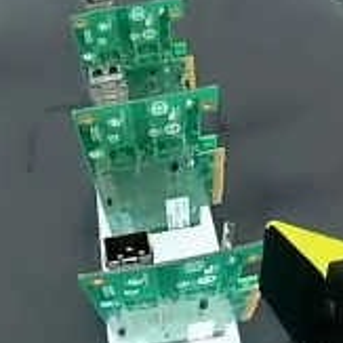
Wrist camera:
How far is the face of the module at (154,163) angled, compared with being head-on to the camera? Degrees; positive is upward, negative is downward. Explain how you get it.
Normal (right, down, forward): (0.15, 0.79, -0.59)
Result: -52
